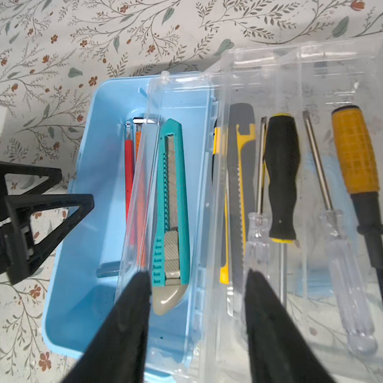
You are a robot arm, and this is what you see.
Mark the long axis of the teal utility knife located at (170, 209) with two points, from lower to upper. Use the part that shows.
(170, 314) and (171, 119)
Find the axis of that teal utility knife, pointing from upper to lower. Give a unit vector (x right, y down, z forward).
(0.03, 0.97, -0.23)
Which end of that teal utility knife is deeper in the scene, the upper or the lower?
Upper.
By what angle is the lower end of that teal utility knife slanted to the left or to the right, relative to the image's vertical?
0 degrees.
